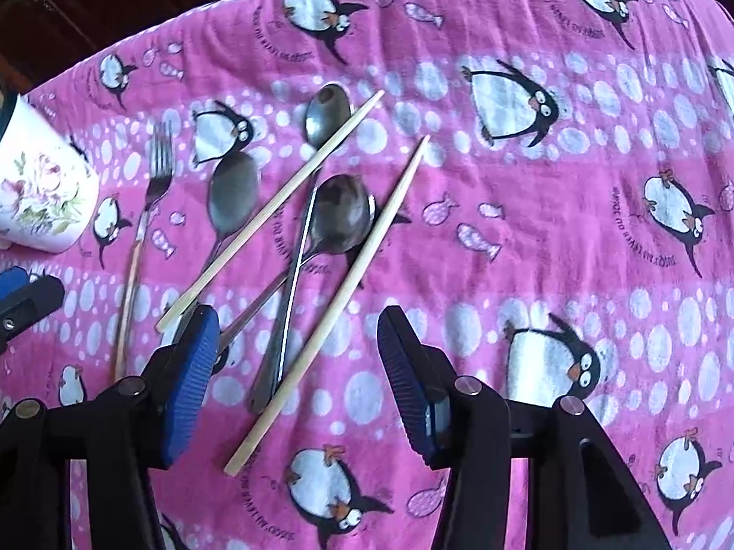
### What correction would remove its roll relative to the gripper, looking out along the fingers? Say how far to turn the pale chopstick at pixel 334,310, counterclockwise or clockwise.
Turn it CCW by 34°.

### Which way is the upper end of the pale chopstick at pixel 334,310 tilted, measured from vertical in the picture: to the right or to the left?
Right.

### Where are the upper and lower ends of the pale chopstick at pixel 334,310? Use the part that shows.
427,136 and 228,474

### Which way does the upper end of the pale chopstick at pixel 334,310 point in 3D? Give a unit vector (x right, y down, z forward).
(0.48, -0.86, 0.15)

